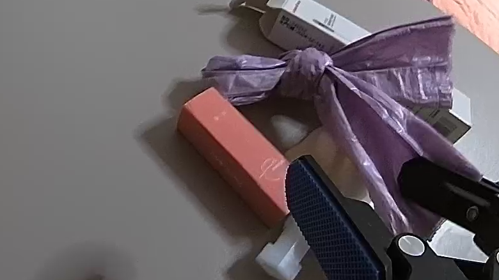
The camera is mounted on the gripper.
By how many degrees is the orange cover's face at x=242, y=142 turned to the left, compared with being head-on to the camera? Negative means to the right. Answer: -20
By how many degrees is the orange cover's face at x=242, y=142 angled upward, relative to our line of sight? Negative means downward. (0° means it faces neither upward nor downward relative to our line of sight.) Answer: 30
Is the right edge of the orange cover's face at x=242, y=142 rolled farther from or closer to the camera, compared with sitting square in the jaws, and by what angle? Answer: Farther by 4 deg
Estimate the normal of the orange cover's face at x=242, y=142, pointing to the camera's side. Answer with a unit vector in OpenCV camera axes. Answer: x=0.32, y=-0.48, z=-0.82
